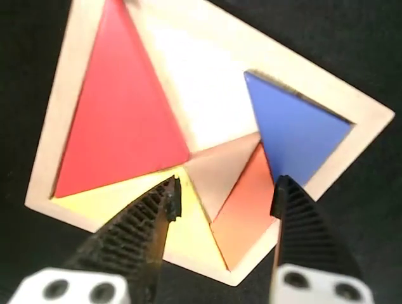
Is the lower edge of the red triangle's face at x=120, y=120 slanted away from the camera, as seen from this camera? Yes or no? Yes.
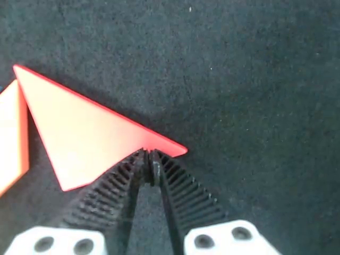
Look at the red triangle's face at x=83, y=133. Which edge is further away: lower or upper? Lower.
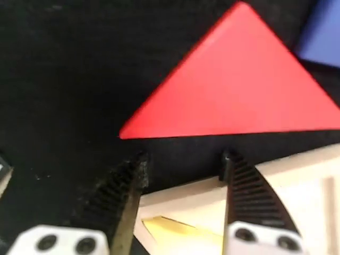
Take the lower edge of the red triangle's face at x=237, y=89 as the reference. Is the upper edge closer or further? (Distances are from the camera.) Closer.
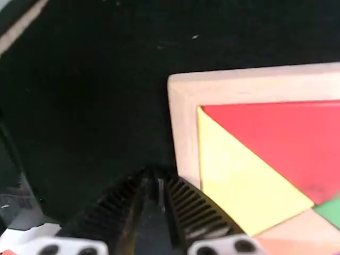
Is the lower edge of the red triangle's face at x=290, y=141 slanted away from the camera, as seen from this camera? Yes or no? Yes.
